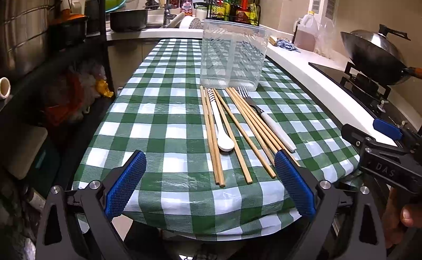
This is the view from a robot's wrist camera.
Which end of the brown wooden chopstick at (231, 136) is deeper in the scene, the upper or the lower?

Upper.

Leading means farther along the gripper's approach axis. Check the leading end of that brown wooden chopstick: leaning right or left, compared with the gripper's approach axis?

Left.

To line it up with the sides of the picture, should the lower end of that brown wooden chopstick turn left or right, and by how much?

Turn it 22 degrees left.

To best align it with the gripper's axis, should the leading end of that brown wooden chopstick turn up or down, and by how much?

Turn it 18 degrees down.

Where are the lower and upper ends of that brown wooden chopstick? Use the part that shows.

(250, 183) and (212, 89)

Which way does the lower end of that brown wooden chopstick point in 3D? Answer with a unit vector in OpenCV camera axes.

x=0.18, y=0.66, z=-0.73

